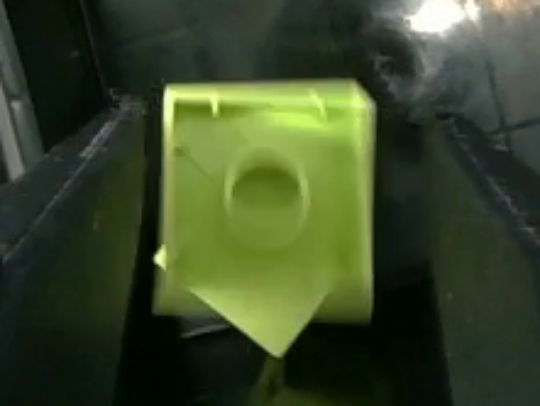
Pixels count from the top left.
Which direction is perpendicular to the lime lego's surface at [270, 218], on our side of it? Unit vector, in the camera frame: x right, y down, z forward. x=0.00, y=0.20, z=-0.98
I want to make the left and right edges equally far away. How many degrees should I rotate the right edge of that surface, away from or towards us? 0 degrees
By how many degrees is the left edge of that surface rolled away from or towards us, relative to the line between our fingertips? 2 degrees towards us
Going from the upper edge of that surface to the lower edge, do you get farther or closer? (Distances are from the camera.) Farther
